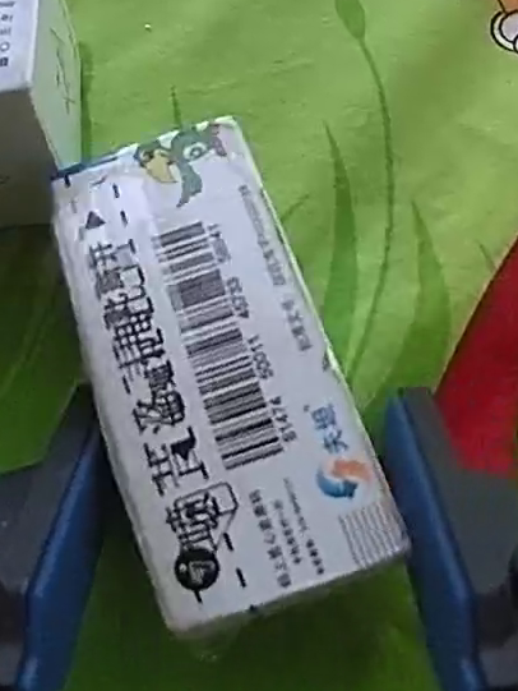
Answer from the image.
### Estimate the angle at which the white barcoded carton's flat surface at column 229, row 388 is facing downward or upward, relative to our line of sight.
Upward by 14 degrees.

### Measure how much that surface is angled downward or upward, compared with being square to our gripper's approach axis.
Upward by 42 degrees.

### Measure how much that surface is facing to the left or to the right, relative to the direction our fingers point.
To the left by 6 degrees.

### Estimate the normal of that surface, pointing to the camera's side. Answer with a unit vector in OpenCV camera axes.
[-0.07, -0.29, -0.95]

